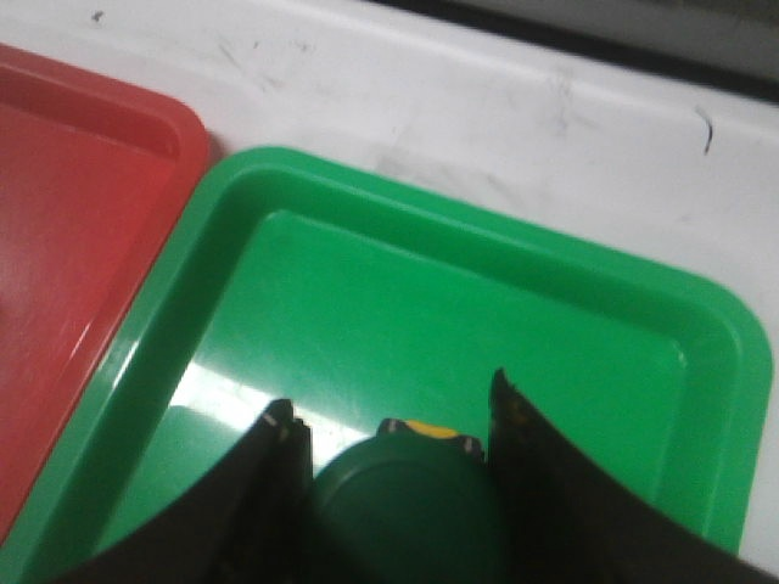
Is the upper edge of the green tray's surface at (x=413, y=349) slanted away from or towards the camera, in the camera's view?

Away from the camera

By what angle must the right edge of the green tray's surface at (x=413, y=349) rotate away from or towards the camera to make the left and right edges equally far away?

Turn it 1 degree away from the camera

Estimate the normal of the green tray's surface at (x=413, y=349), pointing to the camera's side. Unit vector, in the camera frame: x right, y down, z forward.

(-0.05, -0.29, -0.95)

